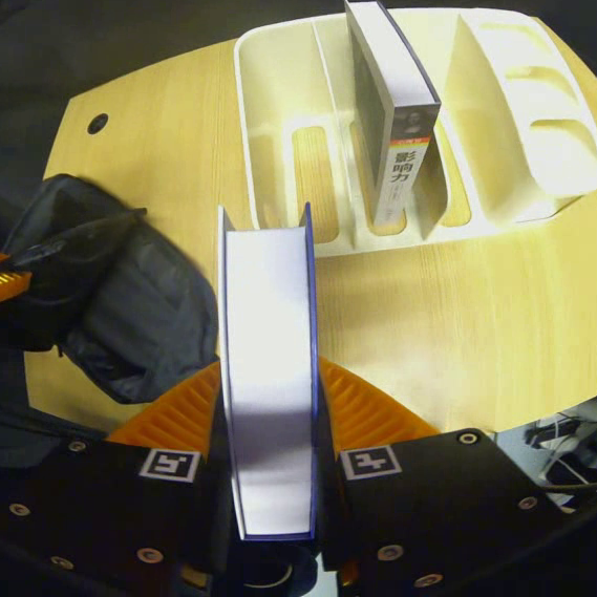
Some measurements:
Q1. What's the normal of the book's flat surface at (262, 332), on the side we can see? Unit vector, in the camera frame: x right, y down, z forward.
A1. (0.02, -0.04, -1.00)

